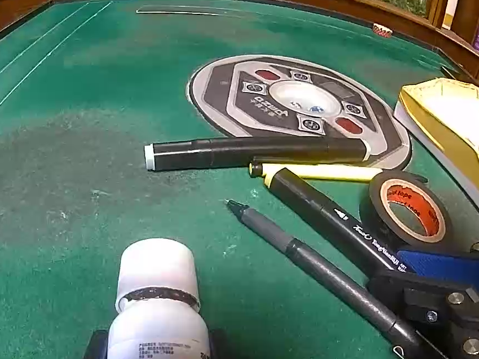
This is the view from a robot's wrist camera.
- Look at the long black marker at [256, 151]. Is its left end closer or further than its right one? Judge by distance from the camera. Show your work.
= Ends: left [145, 159]; right [368, 150]
Axis, right to left (right, down, forward): x=-0.97, y=0.07, z=-0.22
Result: Closer
